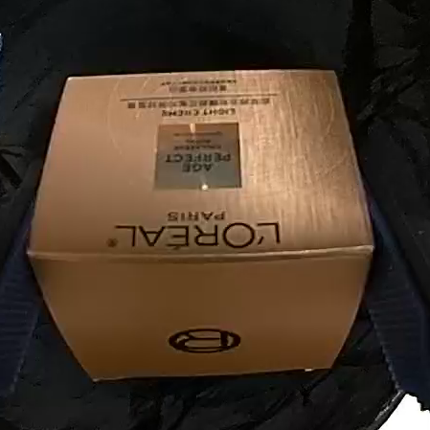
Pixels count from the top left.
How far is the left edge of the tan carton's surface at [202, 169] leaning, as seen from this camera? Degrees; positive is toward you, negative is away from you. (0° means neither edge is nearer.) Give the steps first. Normal (right, down, forward): (-0.04, -0.50, -0.86)
Result: -4
